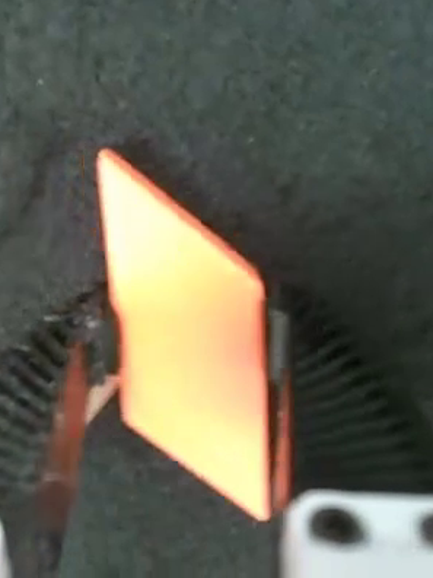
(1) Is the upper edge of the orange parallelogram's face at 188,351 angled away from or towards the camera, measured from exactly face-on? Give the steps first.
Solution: Normal (right, down, forward): (-0.17, 0.47, -0.86)
Result: Towards the camera.
